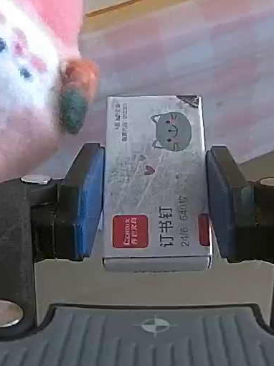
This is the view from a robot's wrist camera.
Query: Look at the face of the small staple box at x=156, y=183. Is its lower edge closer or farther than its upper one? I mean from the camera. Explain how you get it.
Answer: Normal (right, down, forward): x=-0.01, y=-0.41, z=-0.91
Result: closer
